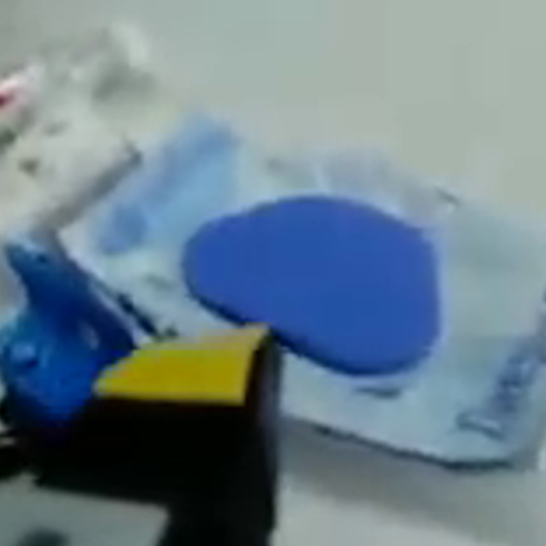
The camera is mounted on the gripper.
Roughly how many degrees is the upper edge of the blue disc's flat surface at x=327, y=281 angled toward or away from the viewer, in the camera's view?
Away from the viewer by 42 degrees

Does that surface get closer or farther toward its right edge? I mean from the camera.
Closer

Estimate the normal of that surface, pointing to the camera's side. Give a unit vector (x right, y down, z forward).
(-0.25, -0.67, -0.70)

